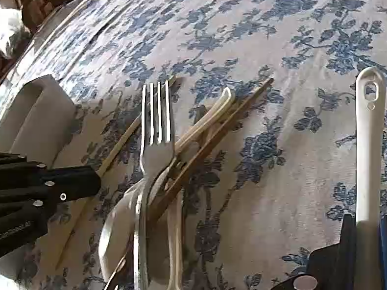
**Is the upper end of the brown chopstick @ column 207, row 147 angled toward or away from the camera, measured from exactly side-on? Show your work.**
Ends: upper column 271, row 78; lower column 150, row 220
Axis, lower to upper (right, down, forward): (0.64, -0.69, 0.34)
Result: Away from the camera.

